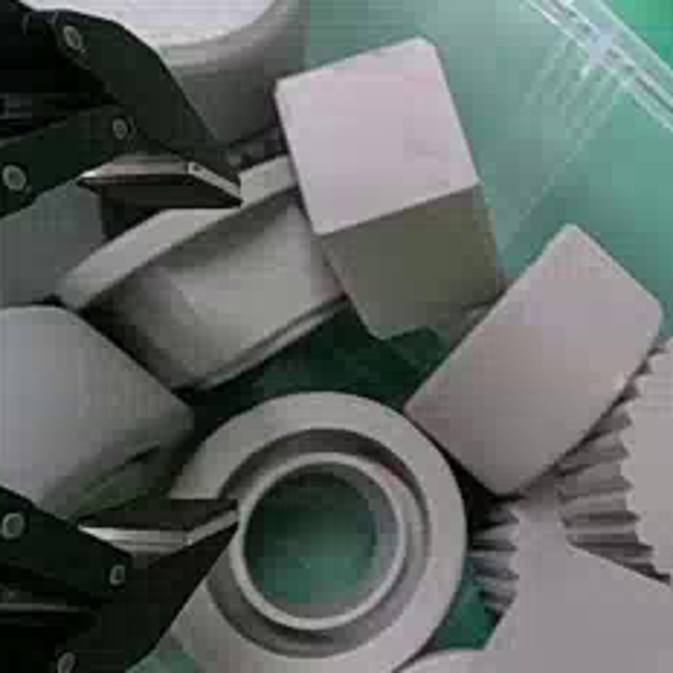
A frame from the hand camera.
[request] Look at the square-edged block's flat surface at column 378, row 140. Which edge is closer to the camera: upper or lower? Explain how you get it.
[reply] Normal (right, down, forward): (-0.28, -0.20, -0.94)
Result: The lower edge
